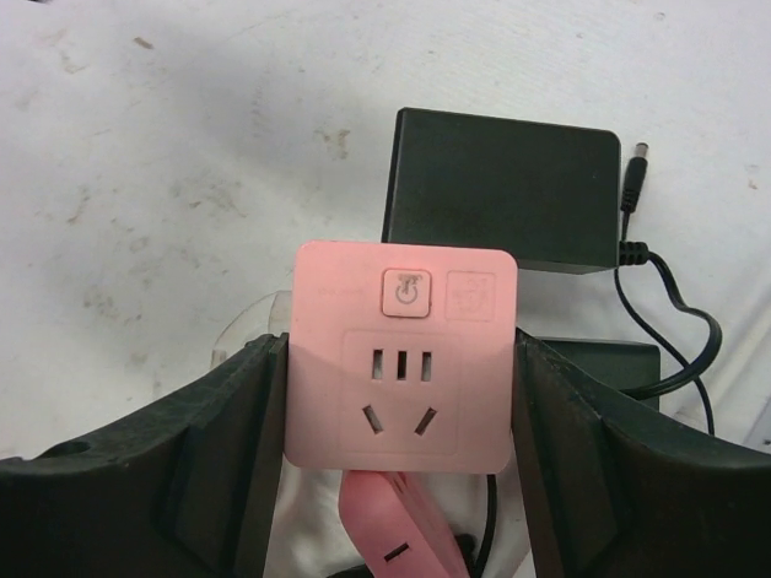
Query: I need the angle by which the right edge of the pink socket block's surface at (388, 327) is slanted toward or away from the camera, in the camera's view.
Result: Away by 1°.
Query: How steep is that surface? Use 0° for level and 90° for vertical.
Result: 12°.
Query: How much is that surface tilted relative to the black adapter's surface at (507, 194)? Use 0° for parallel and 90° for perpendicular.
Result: 1°.
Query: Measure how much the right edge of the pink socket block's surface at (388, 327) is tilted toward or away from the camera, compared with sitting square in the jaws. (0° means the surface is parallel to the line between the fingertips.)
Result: Away by 3°.
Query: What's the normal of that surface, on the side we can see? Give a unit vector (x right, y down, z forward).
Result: [0.01, -0.10, -0.99]
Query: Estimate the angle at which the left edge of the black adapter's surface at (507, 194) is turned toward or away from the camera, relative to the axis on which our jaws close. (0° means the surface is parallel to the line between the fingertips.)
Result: Toward by 3°.
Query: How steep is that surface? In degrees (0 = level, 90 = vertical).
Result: 11°.
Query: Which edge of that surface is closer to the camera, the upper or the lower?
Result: Lower.
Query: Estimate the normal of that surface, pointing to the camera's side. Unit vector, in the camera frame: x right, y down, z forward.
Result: [0.01, -0.12, -0.99]
